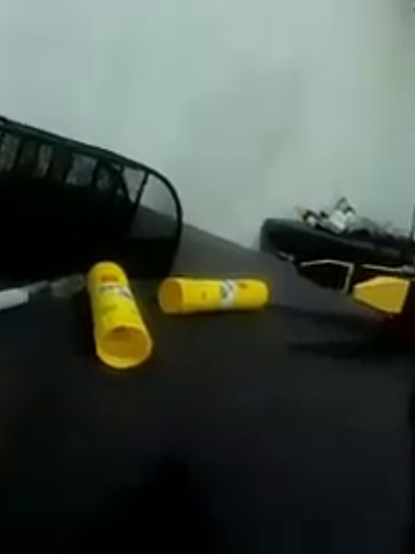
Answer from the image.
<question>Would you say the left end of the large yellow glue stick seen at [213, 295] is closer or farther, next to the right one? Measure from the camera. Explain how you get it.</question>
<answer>Ends: left [160, 295]; right [267, 293]
Axis, right to left (right, down, forward): x=-0.70, y=-0.02, z=-0.71
Result: closer</answer>
